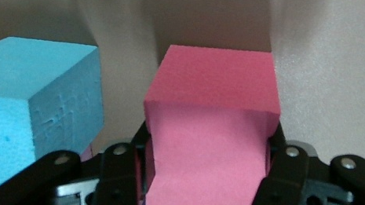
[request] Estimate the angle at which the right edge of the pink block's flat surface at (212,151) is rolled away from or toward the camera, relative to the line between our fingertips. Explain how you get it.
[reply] Normal (right, down, forward): [-0.17, 0.56, -0.81]
Line between the fingertips: [0.99, 0.00, -0.17]
Result: 2 deg toward
